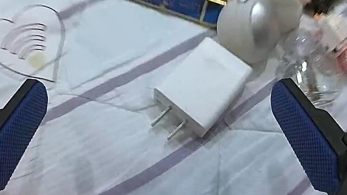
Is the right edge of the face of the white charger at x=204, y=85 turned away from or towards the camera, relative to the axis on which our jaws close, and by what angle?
0 degrees

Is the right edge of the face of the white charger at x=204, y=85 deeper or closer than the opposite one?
deeper

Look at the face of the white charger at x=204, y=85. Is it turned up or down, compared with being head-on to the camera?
up

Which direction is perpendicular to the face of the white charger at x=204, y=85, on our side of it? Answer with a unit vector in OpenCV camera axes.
[0.07, -0.33, -0.94]

